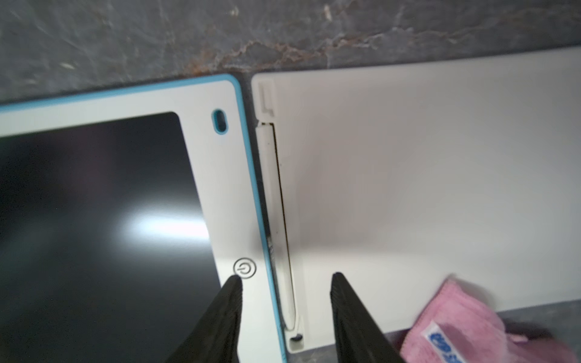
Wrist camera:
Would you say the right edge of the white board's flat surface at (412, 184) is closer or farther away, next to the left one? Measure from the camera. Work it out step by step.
Normal (right, down, forward): [0.09, 0.28, -0.96]
Result: Farther away.
